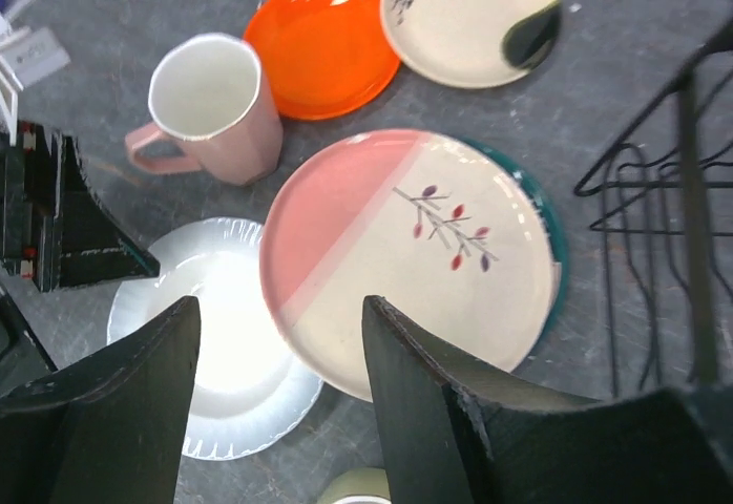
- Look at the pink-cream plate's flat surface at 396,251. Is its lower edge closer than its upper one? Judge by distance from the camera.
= Yes
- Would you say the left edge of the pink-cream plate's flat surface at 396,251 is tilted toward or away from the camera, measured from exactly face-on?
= Toward
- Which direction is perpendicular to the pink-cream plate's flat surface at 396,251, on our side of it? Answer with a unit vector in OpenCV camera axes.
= x=0.10, y=-0.28, z=-0.95
